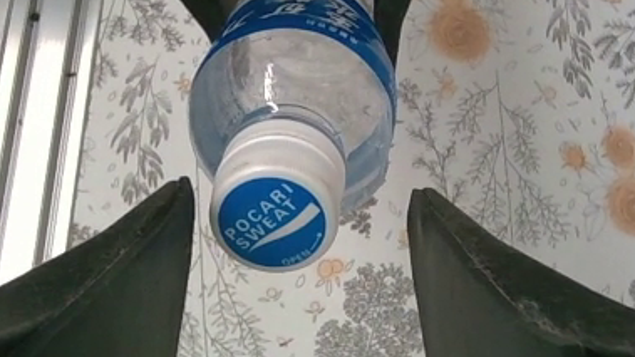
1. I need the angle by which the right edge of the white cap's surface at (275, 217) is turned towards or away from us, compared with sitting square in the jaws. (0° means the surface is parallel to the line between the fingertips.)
away by 1°
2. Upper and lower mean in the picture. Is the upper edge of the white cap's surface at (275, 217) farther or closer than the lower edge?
closer
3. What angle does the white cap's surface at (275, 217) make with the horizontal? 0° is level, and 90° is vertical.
39°
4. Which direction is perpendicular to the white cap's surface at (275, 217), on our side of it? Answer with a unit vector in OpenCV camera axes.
x=0.02, y=0.46, z=-0.89
